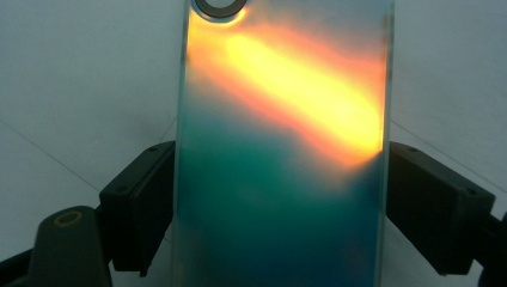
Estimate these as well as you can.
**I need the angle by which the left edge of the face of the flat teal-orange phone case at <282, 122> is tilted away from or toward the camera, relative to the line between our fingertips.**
1 deg away

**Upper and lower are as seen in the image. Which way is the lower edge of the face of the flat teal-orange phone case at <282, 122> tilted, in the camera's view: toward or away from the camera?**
toward

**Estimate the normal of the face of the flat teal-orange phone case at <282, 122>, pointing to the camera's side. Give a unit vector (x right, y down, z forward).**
[-0.02, -0.07, -1.00]

